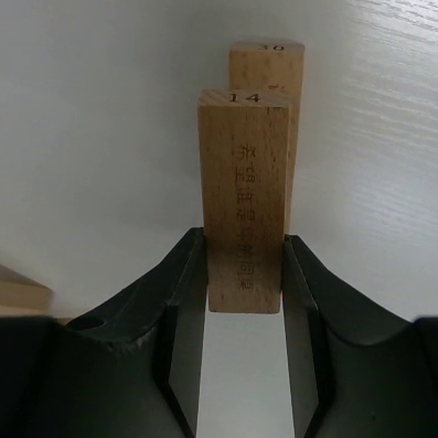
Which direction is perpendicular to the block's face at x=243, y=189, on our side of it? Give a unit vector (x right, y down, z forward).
x=-0.09, y=0.56, z=-0.82

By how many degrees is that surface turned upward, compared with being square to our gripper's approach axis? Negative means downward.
20

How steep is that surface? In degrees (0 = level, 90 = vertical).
5°.

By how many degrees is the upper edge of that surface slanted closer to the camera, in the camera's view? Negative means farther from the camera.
30

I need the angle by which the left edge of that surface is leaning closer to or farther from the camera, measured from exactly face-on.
Farther from the camera by 3°.

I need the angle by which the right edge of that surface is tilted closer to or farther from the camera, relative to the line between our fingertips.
Closer to the camera by 2°.

